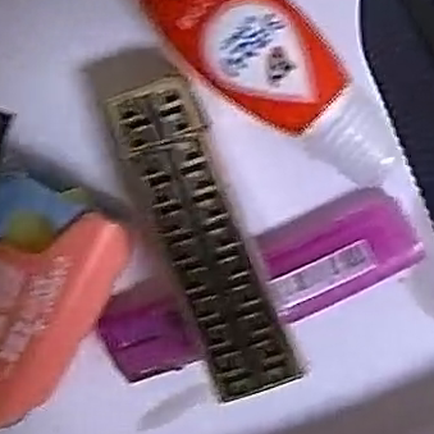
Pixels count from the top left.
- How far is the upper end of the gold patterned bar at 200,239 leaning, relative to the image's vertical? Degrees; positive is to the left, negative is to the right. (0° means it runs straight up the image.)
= 21
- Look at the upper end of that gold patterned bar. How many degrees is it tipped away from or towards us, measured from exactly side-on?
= 1 degree away
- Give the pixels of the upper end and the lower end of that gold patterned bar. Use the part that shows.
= 142,81 and 262,394
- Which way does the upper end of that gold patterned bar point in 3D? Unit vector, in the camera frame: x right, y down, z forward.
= x=-0.35, y=-0.94, z=0.03
